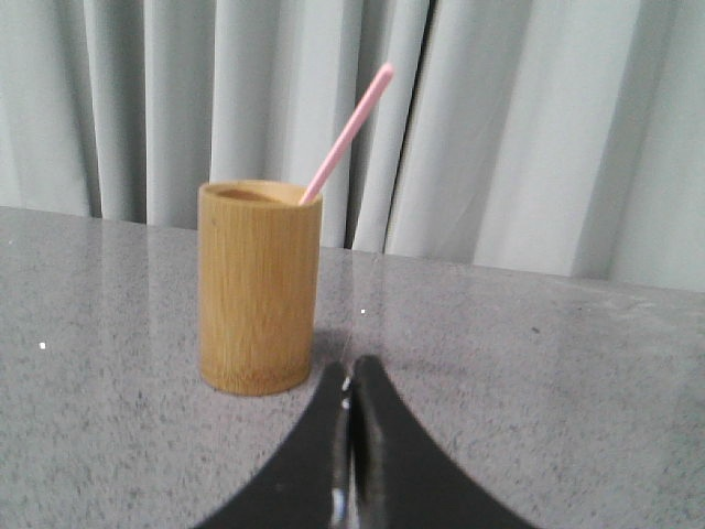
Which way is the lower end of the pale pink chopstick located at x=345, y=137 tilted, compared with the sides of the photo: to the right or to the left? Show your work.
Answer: Ends: lower x=302, y=205; upper x=391, y=65
Result: left
